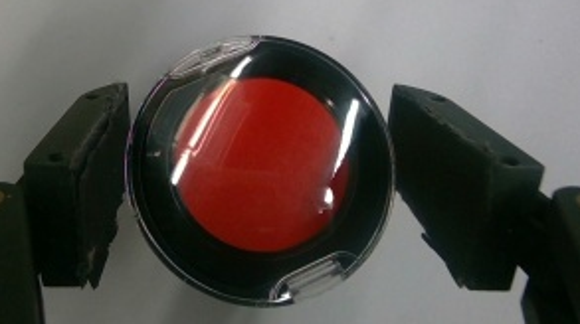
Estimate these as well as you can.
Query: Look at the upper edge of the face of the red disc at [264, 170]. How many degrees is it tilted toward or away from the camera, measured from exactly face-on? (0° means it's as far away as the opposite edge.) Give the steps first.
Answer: Normal (right, down, forward): x=0.17, y=-0.12, z=-0.98
Result: 6° away.
